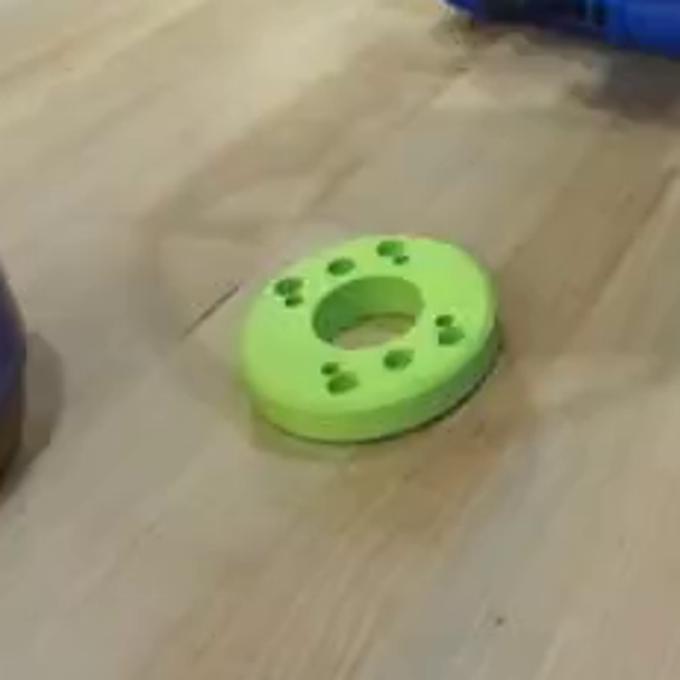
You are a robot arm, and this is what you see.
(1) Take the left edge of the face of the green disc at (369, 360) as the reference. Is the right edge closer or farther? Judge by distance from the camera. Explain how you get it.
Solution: Normal (right, down, forward): [-0.21, -0.71, -0.68]
Result: Closer
